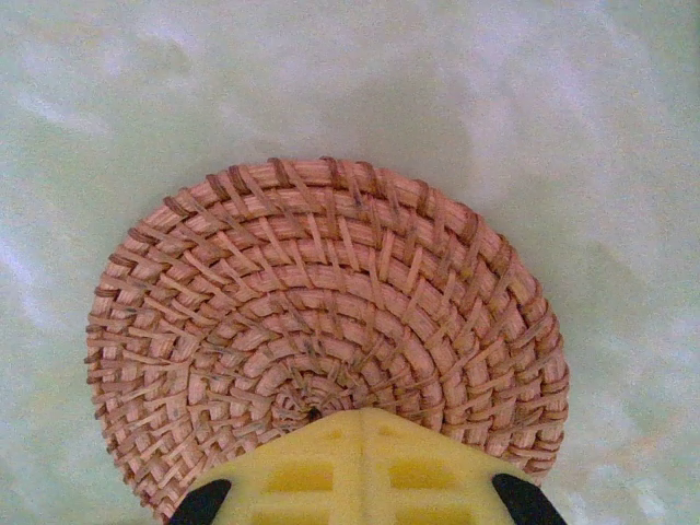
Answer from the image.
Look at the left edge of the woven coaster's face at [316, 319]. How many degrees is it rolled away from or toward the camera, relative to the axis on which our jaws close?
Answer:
Away by 5°
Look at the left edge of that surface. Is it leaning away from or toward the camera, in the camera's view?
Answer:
Away
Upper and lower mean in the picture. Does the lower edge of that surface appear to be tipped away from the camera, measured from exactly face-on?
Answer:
Yes
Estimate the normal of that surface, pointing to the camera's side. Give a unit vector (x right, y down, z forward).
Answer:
(-0.10, 0.25, -0.96)
